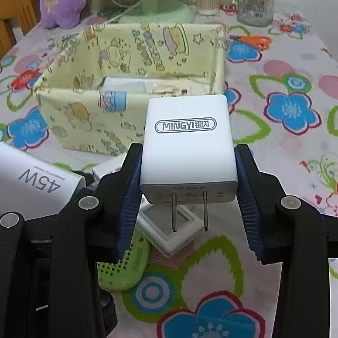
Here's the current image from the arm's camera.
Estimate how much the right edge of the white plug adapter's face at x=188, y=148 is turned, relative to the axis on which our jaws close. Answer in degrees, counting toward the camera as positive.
4
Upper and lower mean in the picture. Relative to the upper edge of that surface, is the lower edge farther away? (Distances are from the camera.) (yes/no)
No.
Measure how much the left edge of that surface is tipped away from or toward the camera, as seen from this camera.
5 degrees away.
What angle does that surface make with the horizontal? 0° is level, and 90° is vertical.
10 degrees.
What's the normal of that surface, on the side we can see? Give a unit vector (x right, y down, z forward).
[-0.13, -0.41, -0.90]
